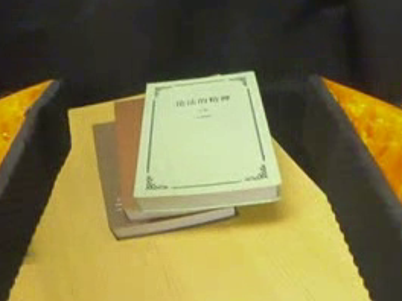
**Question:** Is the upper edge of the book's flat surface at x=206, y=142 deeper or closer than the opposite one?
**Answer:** deeper

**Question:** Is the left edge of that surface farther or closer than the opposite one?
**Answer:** farther

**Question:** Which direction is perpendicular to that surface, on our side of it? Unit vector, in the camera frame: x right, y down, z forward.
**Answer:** (-0.26, -0.65, -0.72)

